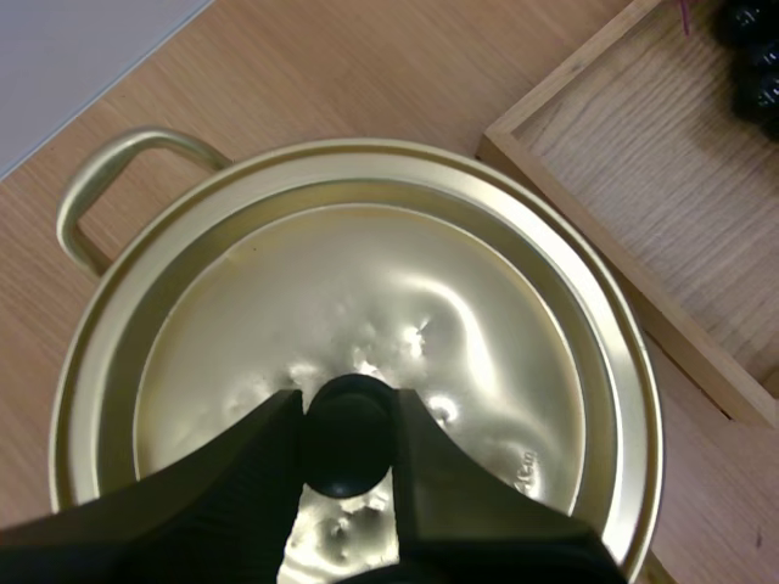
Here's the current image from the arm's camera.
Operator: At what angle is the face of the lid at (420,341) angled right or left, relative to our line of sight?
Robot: 2 degrees left
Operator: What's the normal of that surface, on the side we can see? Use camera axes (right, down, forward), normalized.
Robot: (-0.10, -0.08, -0.99)
